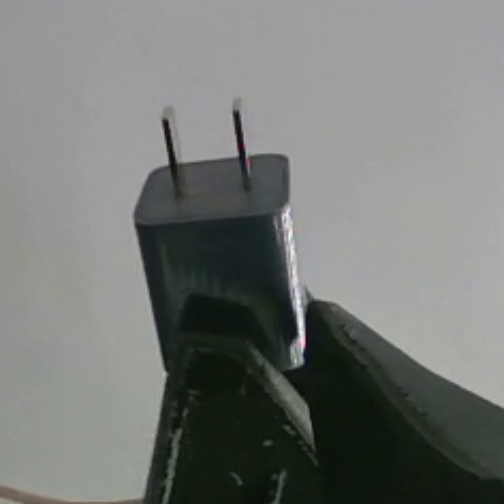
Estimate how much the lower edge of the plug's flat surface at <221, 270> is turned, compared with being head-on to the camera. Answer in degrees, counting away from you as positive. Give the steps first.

Normal (right, down, forward): [-0.01, 0.47, -0.88]
Result: 29

